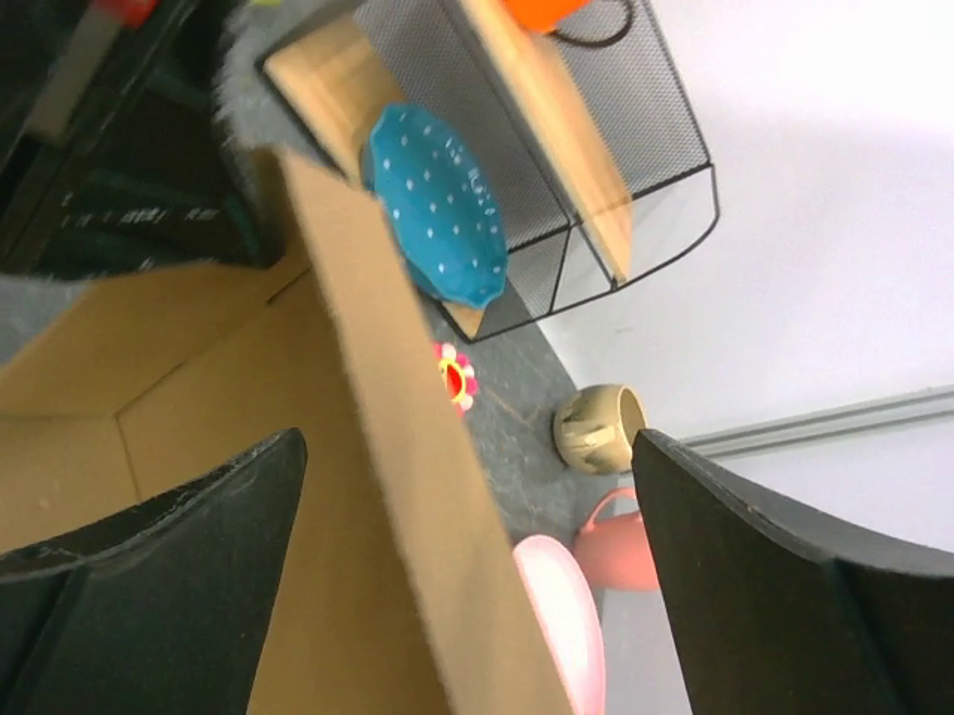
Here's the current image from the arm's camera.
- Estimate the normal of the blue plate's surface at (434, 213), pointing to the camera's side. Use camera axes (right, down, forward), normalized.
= (0.81, -0.26, -0.52)
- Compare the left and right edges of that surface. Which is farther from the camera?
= The right edge
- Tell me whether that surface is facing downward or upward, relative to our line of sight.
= Upward
